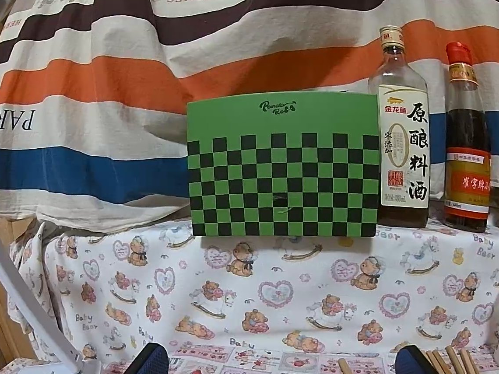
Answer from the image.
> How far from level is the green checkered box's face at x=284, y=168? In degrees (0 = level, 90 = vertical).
86 degrees.
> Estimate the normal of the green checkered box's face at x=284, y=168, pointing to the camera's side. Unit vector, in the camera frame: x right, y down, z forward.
[-0.21, 0.07, -0.98]
